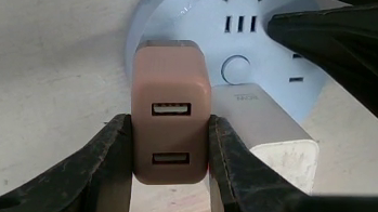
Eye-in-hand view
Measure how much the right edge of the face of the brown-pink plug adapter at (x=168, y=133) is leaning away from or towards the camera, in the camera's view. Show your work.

Normal (right, down, forward): (0.06, 0.40, -0.92)
Result: 1 degree away from the camera.

